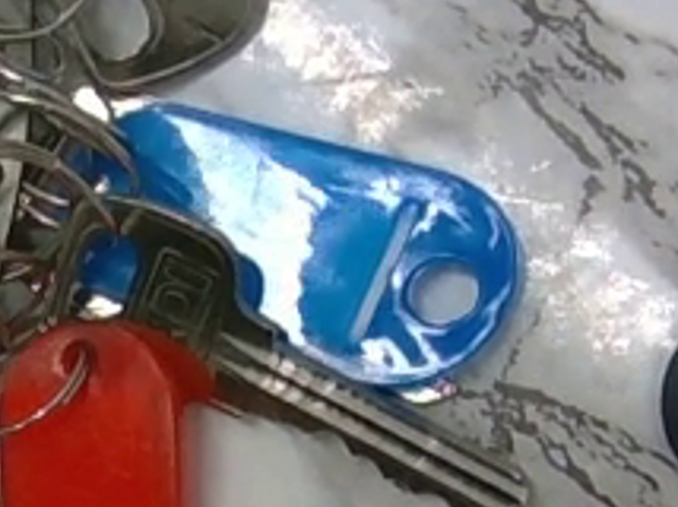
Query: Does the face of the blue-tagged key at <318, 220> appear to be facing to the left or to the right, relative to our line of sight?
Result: Left
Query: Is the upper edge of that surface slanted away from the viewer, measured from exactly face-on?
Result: Yes
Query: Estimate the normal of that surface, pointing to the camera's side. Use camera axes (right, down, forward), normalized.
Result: x=-0.19, y=-0.17, z=-0.97
